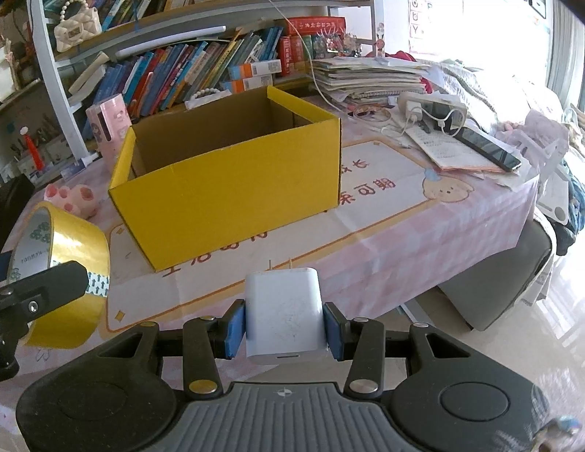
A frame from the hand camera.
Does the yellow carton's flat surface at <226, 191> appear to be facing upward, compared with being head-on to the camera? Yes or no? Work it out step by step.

Normal (right, down, forward): (0.34, 0.63, -0.70)
Result: No

